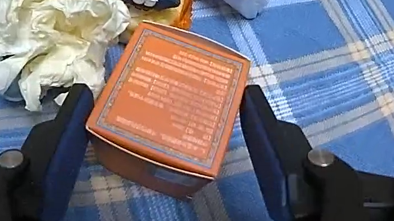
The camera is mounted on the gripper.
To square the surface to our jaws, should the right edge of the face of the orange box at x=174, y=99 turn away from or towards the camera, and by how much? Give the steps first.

Normal (right, down, forward): x=0.15, y=-0.33, z=-0.93
Line between the fingertips: x=1.00, y=-0.01, z=0.09
Result: Turn it 4 degrees towards the camera

